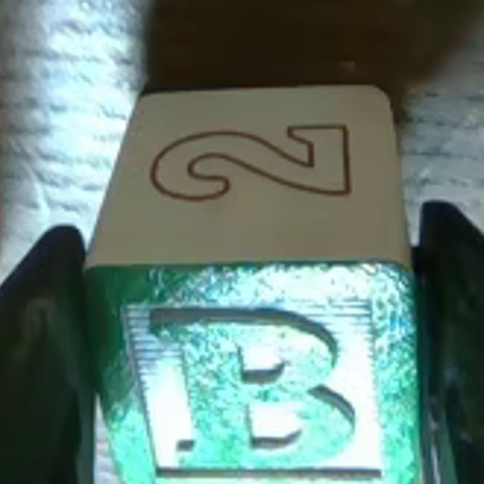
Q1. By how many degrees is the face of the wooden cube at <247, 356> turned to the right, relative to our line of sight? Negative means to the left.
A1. -4

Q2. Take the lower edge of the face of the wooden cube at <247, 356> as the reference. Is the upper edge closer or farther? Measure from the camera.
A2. closer

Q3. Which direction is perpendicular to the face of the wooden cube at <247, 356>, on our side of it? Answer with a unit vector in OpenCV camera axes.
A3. [-0.06, 0.59, -0.80]

